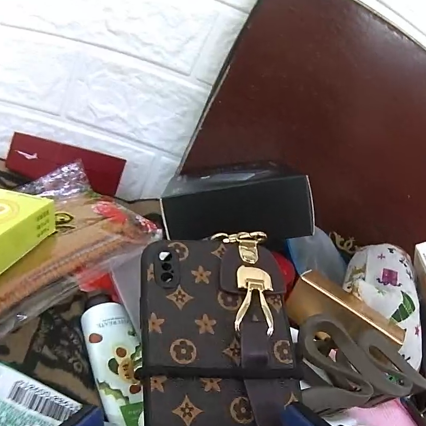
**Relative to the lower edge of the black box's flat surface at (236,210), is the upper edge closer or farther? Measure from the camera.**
Closer

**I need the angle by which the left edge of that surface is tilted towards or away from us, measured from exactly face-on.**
4 degrees towards

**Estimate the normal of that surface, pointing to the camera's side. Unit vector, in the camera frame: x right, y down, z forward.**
(0.01, 0.18, -0.98)

